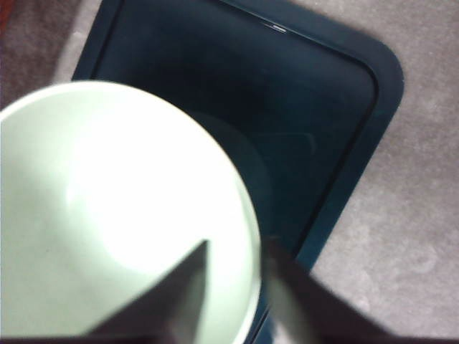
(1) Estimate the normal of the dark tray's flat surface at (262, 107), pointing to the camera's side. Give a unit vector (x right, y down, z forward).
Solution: (-0.16, 0.08, -0.98)
